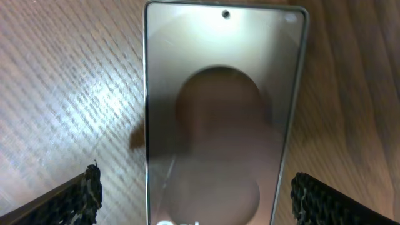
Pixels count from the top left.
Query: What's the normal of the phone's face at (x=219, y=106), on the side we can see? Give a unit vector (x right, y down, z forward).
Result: [0.02, 0.26, -0.97]
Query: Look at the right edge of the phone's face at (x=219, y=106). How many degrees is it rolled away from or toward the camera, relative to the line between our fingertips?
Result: Away from the camera by 2°.
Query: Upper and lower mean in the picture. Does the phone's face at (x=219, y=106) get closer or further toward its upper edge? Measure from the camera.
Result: Closer.
